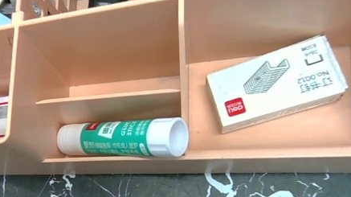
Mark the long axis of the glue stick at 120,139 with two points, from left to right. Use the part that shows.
57,141 and 188,136
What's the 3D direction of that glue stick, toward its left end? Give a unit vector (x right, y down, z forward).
x=-0.88, y=0.08, z=0.48
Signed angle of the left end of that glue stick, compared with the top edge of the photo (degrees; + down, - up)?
2
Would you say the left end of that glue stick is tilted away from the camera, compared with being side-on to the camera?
yes
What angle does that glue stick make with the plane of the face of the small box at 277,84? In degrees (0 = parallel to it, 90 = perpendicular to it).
25 degrees
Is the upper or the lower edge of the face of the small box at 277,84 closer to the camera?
lower
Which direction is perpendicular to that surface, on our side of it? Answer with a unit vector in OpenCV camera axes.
x=-0.05, y=-0.33, z=-0.94
